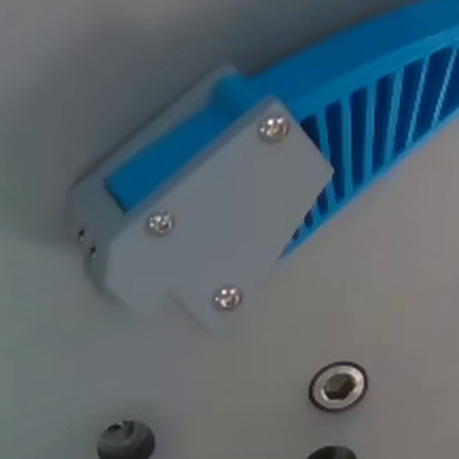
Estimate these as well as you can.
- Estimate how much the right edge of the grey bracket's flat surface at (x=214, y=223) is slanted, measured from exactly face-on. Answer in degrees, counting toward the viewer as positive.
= -21
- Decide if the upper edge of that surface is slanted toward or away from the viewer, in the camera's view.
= Toward
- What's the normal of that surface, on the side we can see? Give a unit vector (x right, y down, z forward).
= x=0.34, y=0.36, z=-0.87
